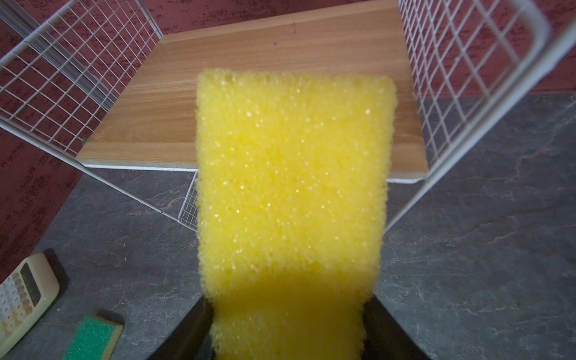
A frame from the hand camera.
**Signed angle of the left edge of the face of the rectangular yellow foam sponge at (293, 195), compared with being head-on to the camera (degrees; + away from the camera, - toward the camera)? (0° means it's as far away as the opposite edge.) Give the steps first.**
Normal (right, down, forward): [-0.01, 0.16, -0.99]
Result: -1

